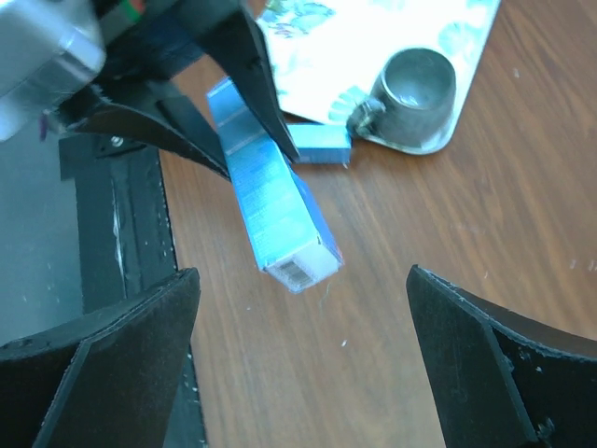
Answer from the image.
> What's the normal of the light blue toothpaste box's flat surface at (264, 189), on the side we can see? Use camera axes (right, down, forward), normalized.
x=-0.40, y=-0.48, z=-0.78
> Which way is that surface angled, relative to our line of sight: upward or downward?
Up.
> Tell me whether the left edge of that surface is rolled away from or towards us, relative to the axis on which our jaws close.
Away.
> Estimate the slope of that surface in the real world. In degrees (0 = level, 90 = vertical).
23 degrees.
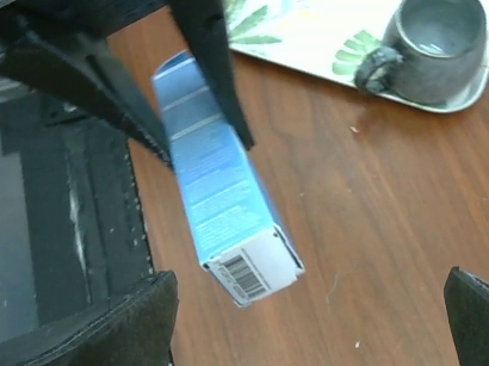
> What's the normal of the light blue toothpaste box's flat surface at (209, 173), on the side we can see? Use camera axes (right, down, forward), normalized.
x=-0.37, y=-0.66, z=-0.65
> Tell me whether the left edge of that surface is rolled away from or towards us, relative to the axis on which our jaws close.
Away.
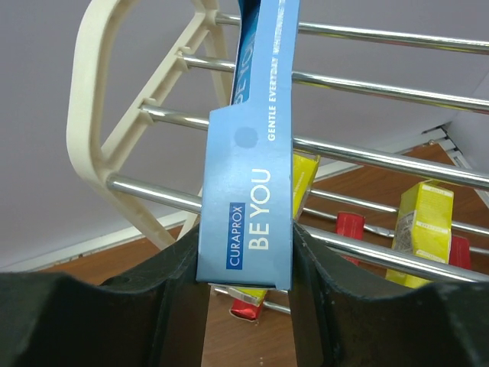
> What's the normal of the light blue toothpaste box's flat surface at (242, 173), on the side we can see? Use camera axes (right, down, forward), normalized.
x=-0.08, y=-0.37, z=-0.93
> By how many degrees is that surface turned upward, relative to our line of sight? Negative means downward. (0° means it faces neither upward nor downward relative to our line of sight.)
24
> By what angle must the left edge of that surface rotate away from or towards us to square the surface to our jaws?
Turn it towards us by 3 degrees.
